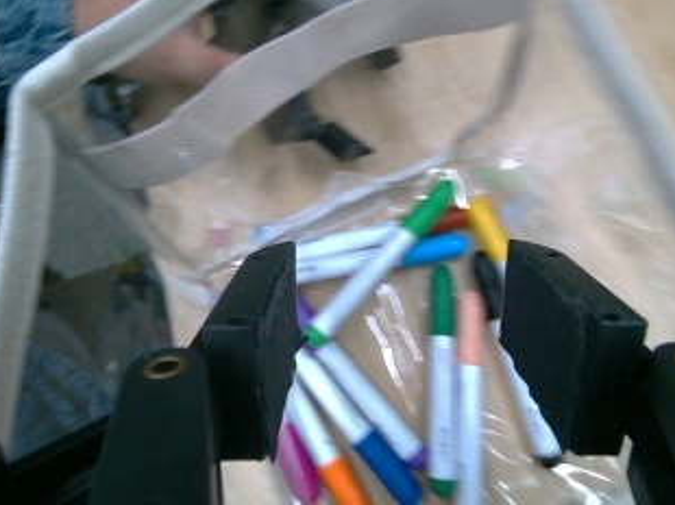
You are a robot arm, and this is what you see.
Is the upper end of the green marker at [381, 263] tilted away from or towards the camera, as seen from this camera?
Away
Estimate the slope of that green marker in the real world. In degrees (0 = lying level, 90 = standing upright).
5°
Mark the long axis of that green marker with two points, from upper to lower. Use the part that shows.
[453, 184] and [309, 342]
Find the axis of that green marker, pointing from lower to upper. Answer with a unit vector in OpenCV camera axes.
[0.68, -0.73, 0.11]
